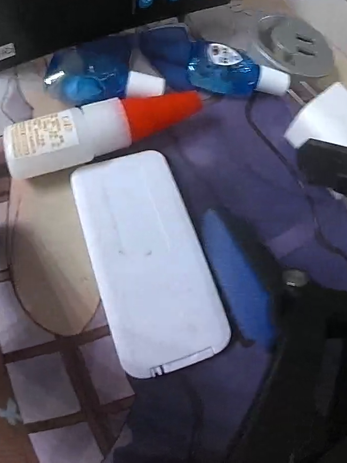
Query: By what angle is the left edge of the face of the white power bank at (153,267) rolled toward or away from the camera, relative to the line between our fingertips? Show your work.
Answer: Normal (right, down, forward): x=0.18, y=-0.30, z=-0.94
Line between the fingertips: x=0.97, y=-0.03, z=0.23
Result: 2 degrees away
